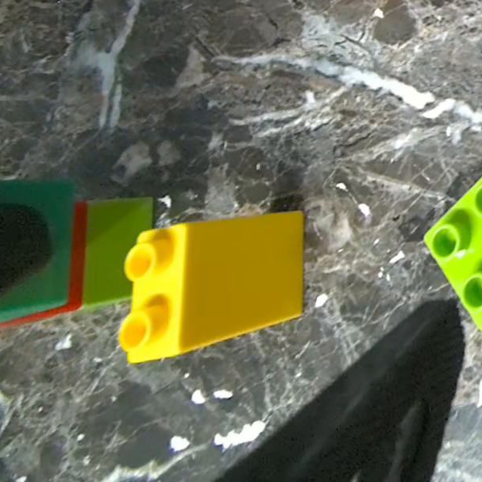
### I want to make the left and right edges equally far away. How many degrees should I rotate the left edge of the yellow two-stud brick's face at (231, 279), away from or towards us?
turn it 41° away from us

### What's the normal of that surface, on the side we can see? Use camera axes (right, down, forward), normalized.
[0.67, -0.06, -0.74]

